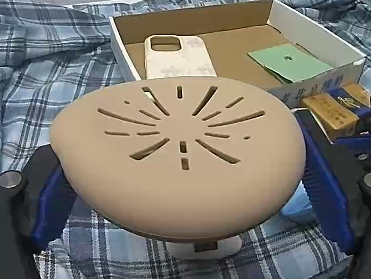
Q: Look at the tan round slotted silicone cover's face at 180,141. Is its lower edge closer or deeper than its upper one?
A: closer
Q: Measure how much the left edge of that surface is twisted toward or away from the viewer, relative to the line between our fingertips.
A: 1 degree away
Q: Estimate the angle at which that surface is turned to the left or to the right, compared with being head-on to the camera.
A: 2 degrees left
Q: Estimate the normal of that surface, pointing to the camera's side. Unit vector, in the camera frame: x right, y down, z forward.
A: (-0.01, -0.76, -0.64)
